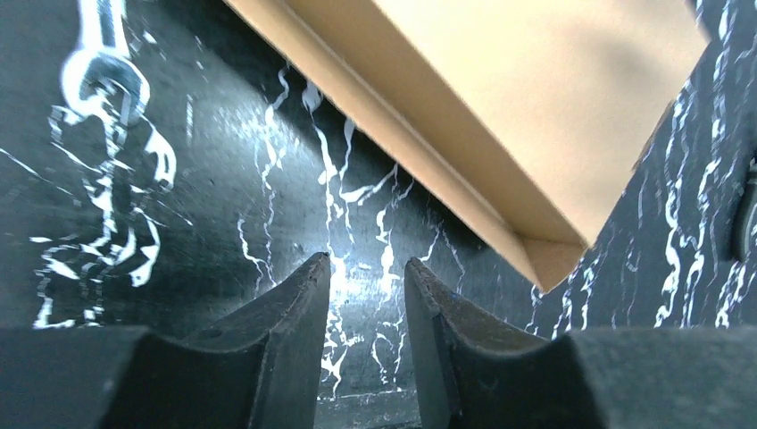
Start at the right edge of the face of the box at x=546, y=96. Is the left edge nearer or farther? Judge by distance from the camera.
Nearer.
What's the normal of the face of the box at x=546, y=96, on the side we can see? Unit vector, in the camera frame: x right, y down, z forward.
x=0.41, y=0.04, z=-0.91
